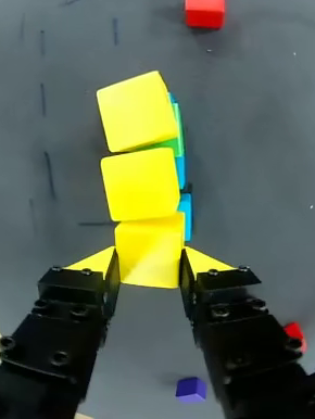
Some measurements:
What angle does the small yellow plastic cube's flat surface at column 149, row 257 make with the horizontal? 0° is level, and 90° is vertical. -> 2 deg
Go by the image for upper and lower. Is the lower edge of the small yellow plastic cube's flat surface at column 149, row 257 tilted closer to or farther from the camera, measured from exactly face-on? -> farther
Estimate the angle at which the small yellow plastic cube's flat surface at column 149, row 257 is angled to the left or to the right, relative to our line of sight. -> 11 deg left
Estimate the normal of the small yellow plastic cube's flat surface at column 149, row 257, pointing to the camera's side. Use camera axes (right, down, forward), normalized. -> [-0.14, 0.24, -0.96]
